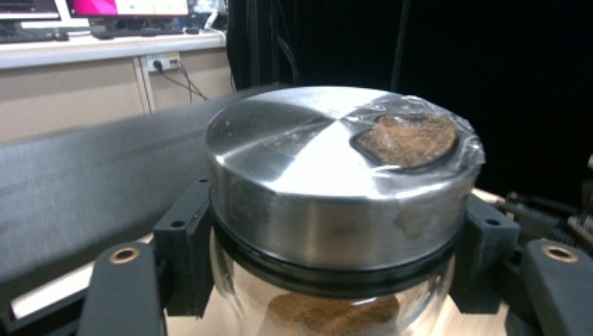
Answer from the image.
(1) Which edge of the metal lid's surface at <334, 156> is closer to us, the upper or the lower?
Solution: the lower edge
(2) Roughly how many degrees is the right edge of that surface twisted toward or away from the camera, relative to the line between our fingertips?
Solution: 2 degrees toward the camera
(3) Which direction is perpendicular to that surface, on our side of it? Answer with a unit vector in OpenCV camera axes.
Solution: (-0.03, -0.82, -0.57)
